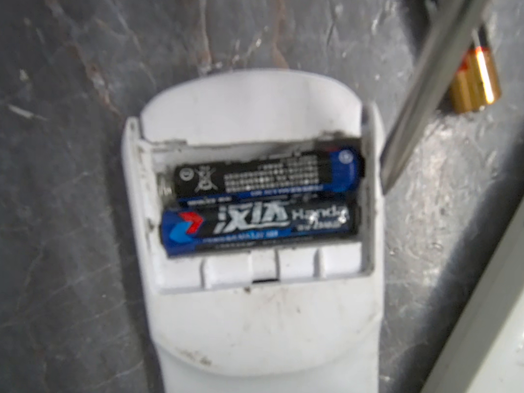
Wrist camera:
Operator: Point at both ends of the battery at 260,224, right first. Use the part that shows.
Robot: 357,213 and 161,235
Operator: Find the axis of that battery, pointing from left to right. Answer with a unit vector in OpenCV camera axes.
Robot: (0.99, -0.10, 0.03)
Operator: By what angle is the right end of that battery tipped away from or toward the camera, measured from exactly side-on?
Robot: 1° away
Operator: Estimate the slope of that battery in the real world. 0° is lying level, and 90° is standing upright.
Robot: 1°
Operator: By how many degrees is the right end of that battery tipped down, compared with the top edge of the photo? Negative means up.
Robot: -6
